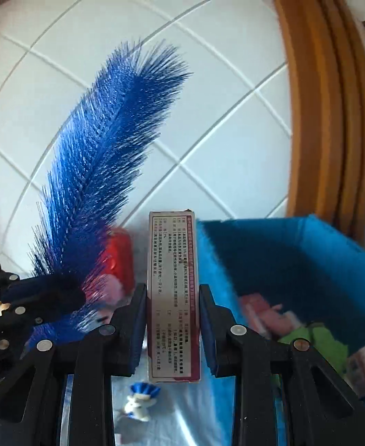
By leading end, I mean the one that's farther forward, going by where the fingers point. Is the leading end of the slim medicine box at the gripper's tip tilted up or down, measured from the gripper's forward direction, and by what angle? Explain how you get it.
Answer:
Ends: upper (171, 209); lower (173, 382)
Axis, lower to upper (right, down, forward): x=-0.03, y=-0.89, z=0.45
Fingers: x=-0.05, y=-0.20, z=0.98
Result: up by 51°
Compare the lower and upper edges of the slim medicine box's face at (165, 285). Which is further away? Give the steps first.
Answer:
Normal (right, down, forward): x=-0.04, y=-0.46, z=-0.89
Result: upper
